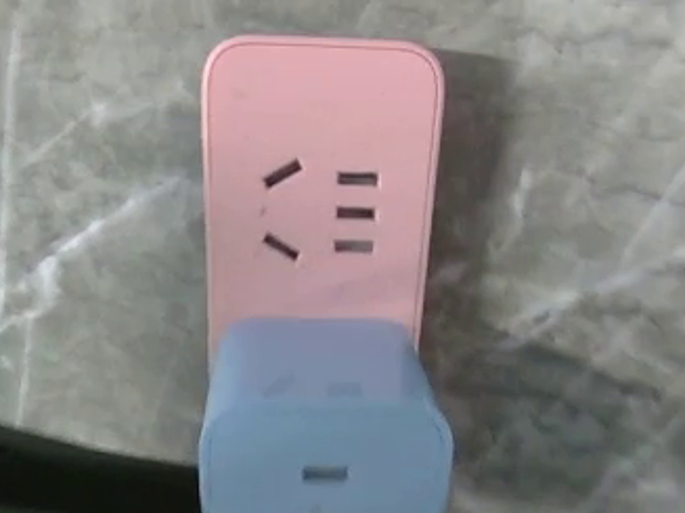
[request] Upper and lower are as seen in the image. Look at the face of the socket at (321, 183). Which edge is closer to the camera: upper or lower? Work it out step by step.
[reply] Normal (right, down, forward): (0.04, 0.27, -0.96)
Result: The upper edge.
